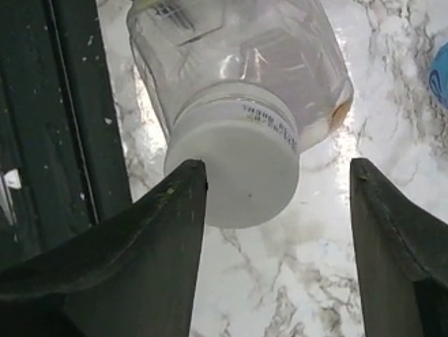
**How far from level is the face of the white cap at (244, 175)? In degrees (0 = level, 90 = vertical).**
13°

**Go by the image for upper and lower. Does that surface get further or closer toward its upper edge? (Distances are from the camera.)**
closer

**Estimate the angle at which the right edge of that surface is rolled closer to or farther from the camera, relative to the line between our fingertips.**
farther from the camera by 5°

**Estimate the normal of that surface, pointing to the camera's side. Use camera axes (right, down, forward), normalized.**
[-0.02, 0.58, -0.81]

